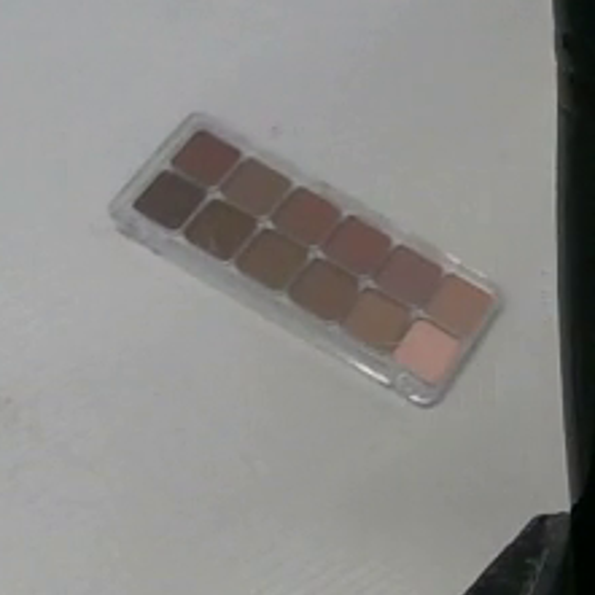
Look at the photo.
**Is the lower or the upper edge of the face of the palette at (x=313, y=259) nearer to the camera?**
the lower edge

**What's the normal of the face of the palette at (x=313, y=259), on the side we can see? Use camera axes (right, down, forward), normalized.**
(-0.08, -0.42, -0.91)

